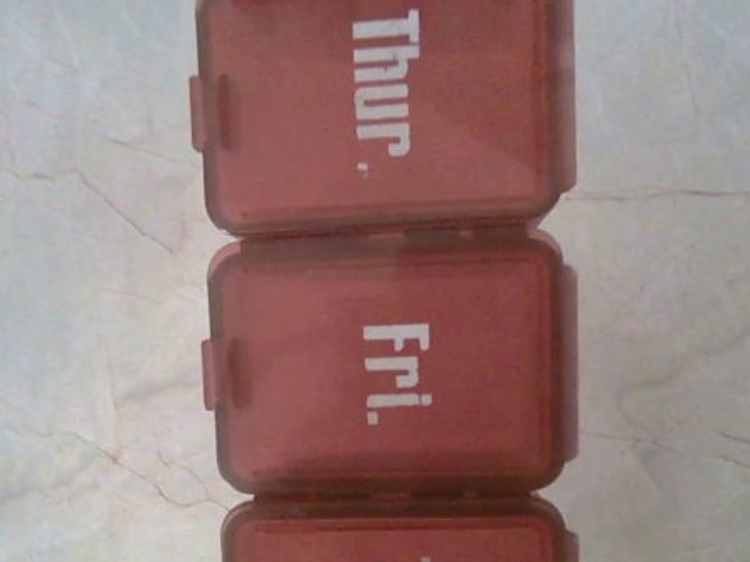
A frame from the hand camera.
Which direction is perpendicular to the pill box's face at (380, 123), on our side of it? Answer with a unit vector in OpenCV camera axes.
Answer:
[-0.15, -0.11, -0.98]
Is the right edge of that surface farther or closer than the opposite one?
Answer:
closer
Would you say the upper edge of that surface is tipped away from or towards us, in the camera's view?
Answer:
away from us
